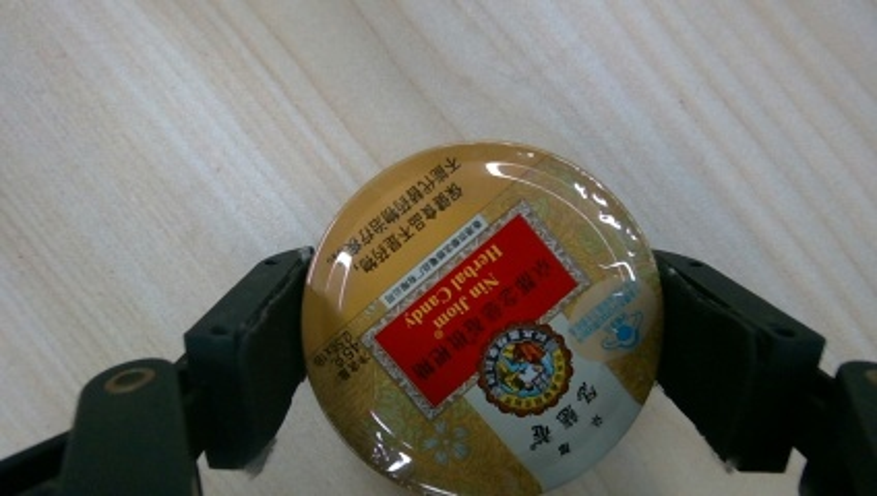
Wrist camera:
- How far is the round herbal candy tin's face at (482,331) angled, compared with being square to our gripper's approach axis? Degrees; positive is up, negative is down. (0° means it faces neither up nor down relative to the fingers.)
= 18
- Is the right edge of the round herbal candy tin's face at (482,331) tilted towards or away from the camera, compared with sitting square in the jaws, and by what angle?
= 0 deg.
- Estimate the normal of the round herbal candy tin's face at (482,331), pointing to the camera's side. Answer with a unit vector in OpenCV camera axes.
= (0.01, -0.01, -1.00)
